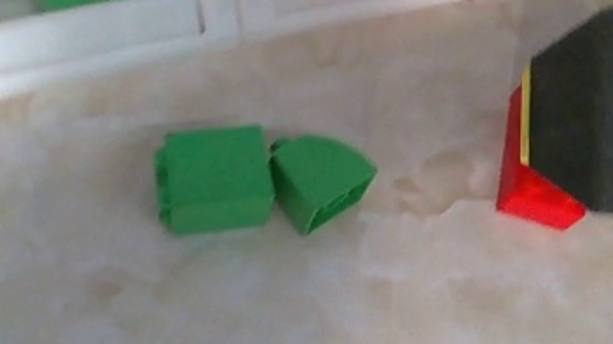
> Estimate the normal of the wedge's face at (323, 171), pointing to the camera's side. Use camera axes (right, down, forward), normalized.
(0.17, -0.42, -0.89)
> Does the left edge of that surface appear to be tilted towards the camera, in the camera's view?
Yes.
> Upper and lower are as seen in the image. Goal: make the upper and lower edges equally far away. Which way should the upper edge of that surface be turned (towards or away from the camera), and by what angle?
Turn it 25° towards the camera.
